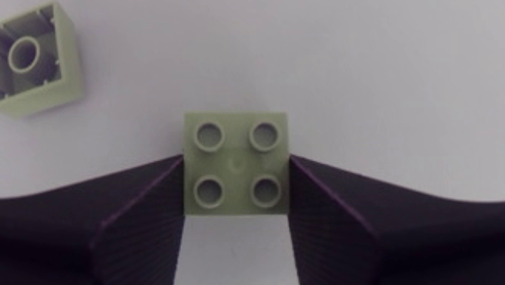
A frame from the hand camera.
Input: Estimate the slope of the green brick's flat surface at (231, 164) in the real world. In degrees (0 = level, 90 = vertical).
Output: 9°
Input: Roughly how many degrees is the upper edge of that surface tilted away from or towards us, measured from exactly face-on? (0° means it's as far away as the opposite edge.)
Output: 5° towards
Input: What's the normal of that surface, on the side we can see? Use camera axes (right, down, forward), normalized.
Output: [0.03, 0.02, -1.00]
